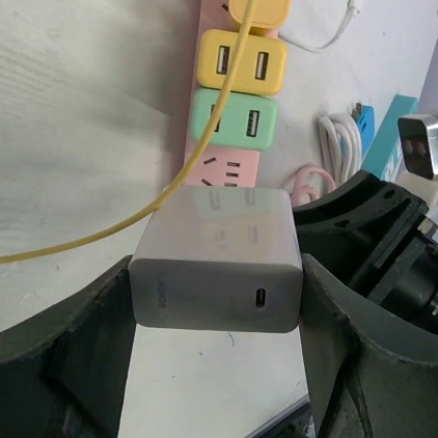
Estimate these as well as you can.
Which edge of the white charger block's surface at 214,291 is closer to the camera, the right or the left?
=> Right.
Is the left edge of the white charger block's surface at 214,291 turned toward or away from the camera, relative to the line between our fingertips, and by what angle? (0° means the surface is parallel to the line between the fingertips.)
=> Away by 4°.
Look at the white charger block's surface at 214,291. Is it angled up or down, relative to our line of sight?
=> Down.
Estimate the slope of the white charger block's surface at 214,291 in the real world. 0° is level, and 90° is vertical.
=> 58°.
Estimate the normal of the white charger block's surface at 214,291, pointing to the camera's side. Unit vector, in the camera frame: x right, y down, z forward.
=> (-0.12, 0.41, -0.91)
